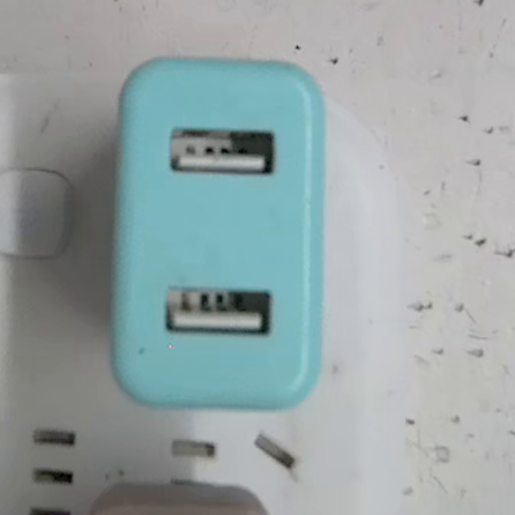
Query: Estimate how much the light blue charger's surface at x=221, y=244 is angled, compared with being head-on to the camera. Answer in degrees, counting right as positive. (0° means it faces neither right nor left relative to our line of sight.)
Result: 3
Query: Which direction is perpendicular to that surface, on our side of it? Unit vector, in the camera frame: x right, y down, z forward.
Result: [0.10, 0.02, -1.00]
